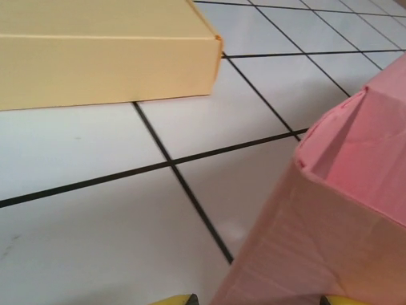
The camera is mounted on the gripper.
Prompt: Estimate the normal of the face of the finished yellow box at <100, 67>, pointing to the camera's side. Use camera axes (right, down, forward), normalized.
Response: [0.42, 0.64, -0.64]

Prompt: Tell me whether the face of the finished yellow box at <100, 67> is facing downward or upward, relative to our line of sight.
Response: downward

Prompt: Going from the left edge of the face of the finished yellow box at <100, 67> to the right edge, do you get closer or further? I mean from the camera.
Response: further

